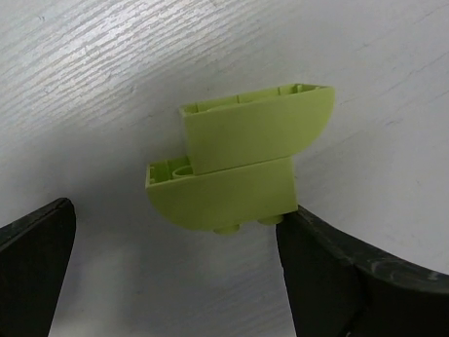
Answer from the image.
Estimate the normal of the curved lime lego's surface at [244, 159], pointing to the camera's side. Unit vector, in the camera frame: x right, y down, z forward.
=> (0.18, 0.32, -0.93)
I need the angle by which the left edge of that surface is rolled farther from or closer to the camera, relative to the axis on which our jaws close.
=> Closer by 6 degrees
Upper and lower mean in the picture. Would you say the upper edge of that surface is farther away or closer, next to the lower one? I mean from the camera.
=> Closer
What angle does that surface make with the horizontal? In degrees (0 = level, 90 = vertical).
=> 4 degrees
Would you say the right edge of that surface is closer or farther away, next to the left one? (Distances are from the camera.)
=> Farther away
